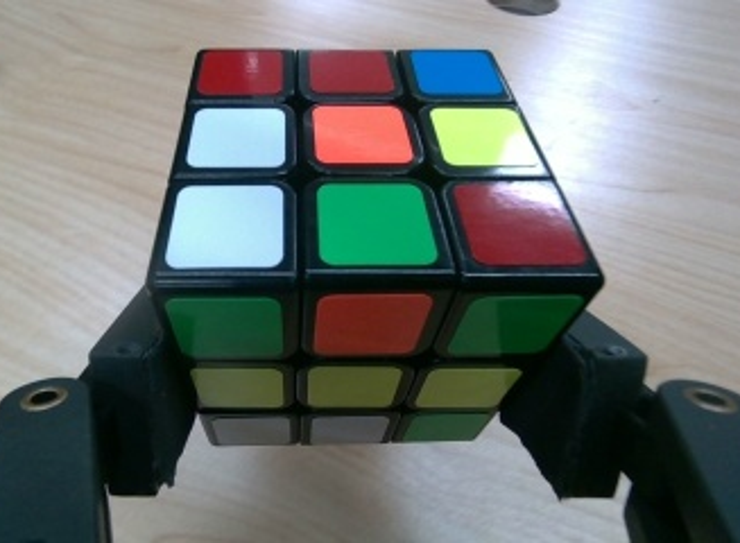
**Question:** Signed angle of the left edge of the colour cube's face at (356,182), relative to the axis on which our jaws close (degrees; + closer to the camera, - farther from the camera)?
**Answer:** -1

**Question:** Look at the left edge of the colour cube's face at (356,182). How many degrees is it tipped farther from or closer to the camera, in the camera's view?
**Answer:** 7° closer

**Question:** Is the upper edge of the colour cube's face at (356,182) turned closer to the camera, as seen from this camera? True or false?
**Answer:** false

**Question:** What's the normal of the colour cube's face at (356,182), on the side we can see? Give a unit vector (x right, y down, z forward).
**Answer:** (0.11, -0.55, -0.83)

